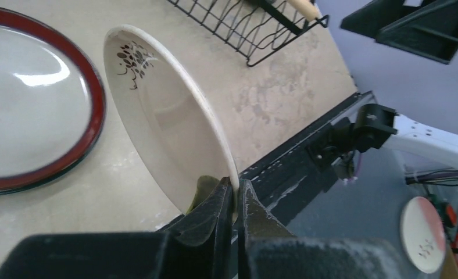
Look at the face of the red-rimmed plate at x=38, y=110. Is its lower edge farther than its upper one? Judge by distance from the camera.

nope

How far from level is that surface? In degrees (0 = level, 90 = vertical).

2°

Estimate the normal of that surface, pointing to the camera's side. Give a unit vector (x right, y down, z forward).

[0.51, -0.23, -0.83]

